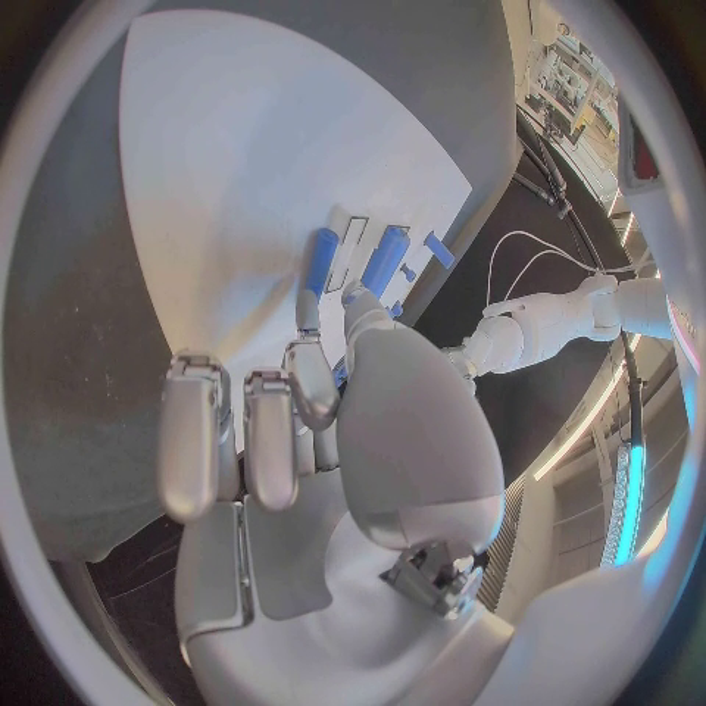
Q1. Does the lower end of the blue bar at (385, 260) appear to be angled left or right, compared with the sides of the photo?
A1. left

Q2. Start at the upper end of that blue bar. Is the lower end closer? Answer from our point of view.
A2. no

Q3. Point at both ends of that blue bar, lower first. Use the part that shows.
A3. (368, 290) and (402, 230)

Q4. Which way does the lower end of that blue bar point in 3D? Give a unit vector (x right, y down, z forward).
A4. [-0.44, 0.55, 0.70]

